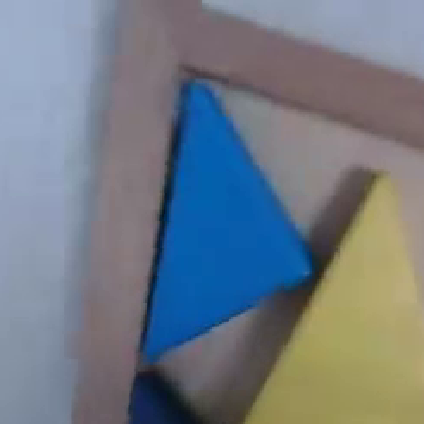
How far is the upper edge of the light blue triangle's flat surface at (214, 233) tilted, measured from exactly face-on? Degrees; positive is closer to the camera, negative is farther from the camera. 5
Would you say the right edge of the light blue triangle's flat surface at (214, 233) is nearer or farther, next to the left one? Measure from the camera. nearer
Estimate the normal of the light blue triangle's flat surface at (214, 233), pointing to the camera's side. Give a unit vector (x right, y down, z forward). (-0.38, 0.06, -0.92)
